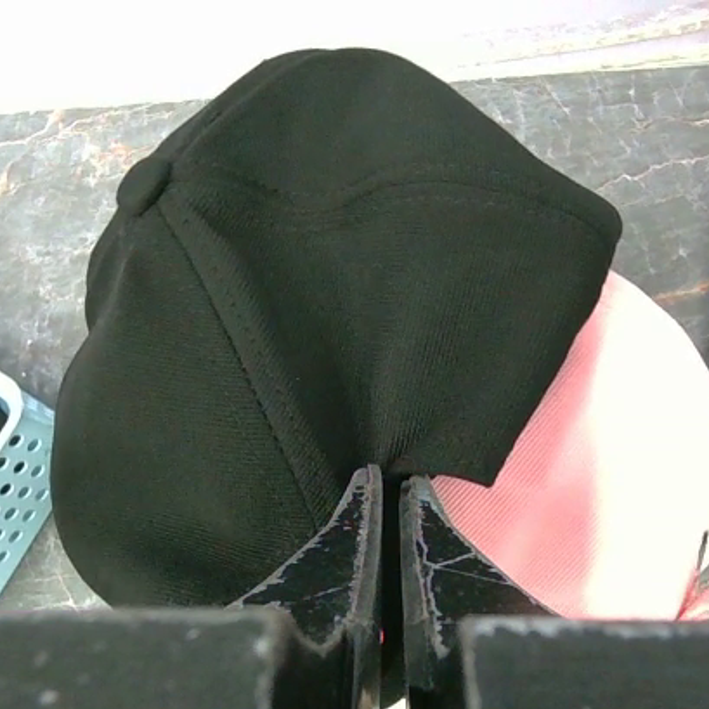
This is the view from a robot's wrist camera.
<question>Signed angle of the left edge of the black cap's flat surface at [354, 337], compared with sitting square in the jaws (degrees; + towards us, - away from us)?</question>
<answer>-6</answer>
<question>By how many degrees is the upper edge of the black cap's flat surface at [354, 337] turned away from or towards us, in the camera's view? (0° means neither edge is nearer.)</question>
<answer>23 degrees away.</answer>
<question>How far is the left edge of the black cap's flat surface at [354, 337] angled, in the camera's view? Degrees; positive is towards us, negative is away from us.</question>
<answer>-10</answer>
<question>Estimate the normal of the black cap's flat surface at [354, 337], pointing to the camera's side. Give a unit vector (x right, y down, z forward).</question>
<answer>(-0.16, -0.37, -0.92)</answer>
